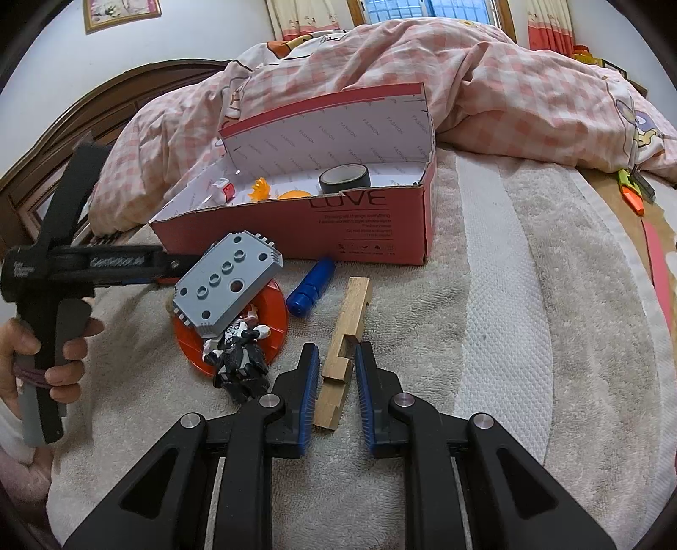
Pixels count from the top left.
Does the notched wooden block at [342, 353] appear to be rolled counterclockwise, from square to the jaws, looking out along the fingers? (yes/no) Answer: no
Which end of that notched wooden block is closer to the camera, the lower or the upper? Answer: the lower end
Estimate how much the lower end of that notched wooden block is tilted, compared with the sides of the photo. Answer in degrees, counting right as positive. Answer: -15
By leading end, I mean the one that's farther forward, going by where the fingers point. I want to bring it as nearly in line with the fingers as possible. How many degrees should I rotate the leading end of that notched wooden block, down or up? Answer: turn it down by 46 degrees
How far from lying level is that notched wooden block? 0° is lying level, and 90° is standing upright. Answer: 9 degrees
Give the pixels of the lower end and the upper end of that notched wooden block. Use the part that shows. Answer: [321, 429] and [361, 276]
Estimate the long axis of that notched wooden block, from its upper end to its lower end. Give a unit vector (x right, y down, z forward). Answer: x=-0.25, y=0.83, z=-0.50
